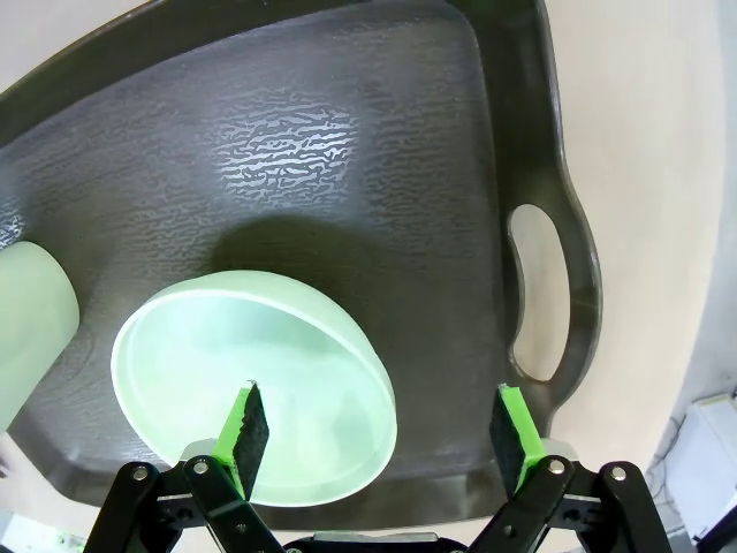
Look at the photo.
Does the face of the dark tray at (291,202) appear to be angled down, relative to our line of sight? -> Yep
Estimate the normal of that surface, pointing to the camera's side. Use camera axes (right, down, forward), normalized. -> (-0.04, 0.46, -0.89)
